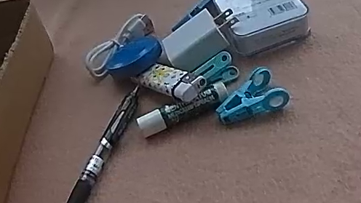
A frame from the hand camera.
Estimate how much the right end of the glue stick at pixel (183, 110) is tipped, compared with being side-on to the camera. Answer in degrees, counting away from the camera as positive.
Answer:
3
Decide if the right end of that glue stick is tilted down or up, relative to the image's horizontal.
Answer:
Up
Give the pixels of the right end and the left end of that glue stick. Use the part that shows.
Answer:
(228, 92) and (139, 129)
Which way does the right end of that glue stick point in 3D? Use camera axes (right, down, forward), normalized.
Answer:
x=0.93, y=-0.37, z=0.05
